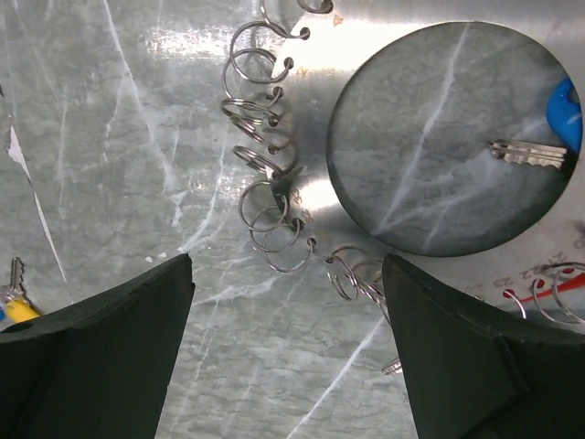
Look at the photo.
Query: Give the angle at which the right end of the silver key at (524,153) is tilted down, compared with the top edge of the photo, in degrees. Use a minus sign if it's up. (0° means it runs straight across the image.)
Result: 9
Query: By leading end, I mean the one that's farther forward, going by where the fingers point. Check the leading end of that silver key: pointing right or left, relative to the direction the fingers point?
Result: Left
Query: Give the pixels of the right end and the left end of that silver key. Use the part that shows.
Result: (565,159) and (488,147)
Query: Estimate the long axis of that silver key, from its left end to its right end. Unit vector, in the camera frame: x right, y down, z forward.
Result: (0.96, 0.19, -0.19)
